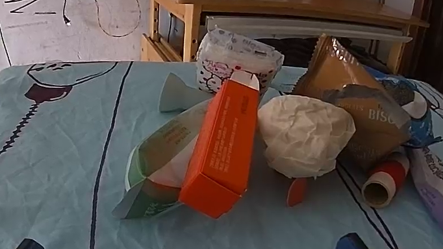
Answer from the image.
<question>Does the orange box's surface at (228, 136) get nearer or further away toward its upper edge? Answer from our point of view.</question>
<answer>Further away.</answer>
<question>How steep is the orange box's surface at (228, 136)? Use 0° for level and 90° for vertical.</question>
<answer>16°.</answer>
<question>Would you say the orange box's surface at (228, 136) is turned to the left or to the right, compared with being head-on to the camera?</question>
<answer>To the right.</answer>
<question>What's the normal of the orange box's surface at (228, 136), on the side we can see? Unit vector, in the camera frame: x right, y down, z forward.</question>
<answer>(0.30, -0.75, -0.59)</answer>
